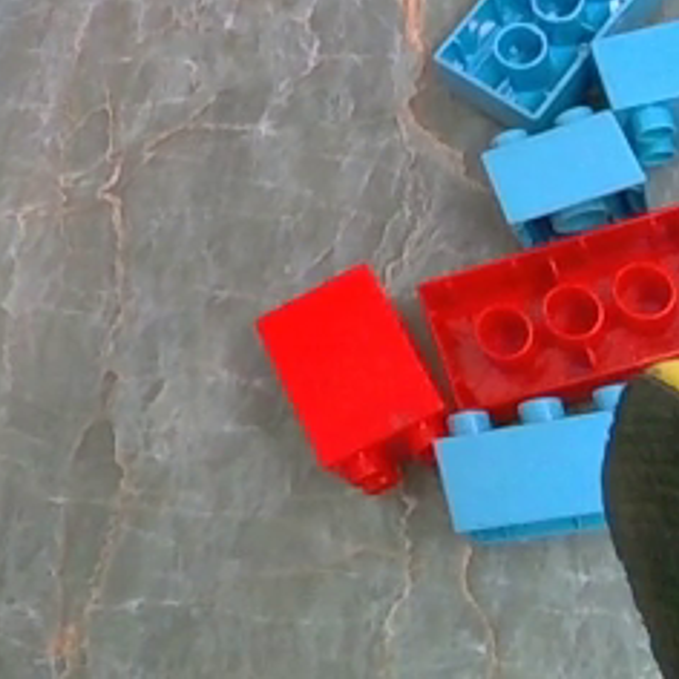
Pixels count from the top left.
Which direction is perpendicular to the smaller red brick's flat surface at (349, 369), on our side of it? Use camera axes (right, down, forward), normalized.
(-0.23, -0.21, -0.95)

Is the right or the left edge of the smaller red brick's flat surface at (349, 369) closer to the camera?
the right edge

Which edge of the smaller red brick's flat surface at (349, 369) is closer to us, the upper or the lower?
the lower edge

